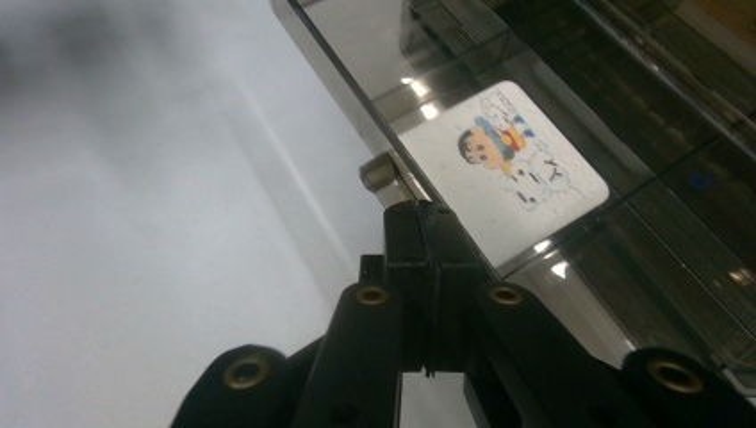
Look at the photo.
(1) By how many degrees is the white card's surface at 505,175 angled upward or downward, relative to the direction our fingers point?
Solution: 40 degrees upward
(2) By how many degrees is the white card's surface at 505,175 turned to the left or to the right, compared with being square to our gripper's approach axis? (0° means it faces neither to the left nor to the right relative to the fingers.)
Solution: 1 degree to the left
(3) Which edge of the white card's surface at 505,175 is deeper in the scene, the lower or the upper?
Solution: the upper edge
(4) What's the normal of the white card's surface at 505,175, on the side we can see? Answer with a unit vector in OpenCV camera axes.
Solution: x=0.00, y=-0.37, z=-0.93
